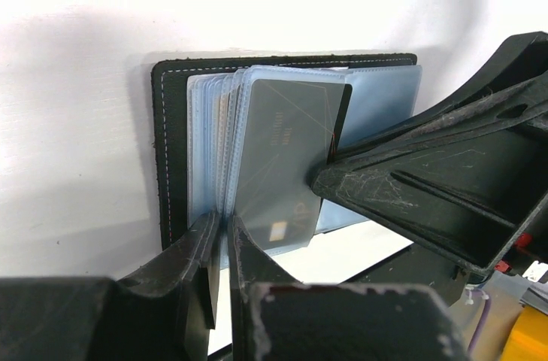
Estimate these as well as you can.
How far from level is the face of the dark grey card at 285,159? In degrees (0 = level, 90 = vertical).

3 degrees

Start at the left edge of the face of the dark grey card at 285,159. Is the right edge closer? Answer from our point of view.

No

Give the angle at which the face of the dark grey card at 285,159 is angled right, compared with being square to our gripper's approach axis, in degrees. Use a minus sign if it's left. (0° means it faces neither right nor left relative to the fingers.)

33

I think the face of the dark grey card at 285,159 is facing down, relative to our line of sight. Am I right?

Yes

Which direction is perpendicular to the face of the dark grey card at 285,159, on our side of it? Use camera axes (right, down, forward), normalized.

(0.59, 0.40, -0.70)

